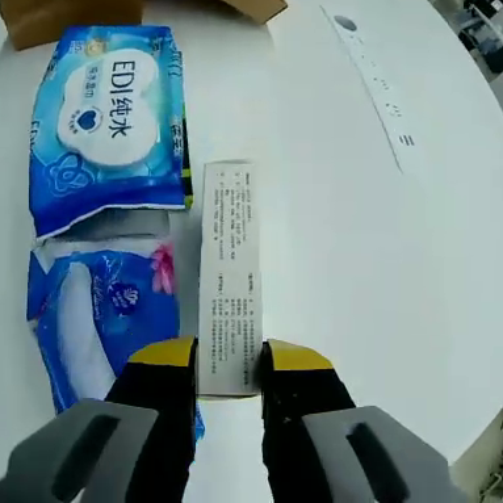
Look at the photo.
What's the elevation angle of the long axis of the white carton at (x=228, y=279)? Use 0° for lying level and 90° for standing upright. 18°
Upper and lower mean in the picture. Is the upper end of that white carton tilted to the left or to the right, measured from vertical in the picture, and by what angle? 0°
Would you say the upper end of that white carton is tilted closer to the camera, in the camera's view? nope
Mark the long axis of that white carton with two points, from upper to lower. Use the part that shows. (x=228, y=161) and (x=228, y=395)
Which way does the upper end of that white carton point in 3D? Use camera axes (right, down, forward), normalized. [-0.04, -0.89, 0.45]
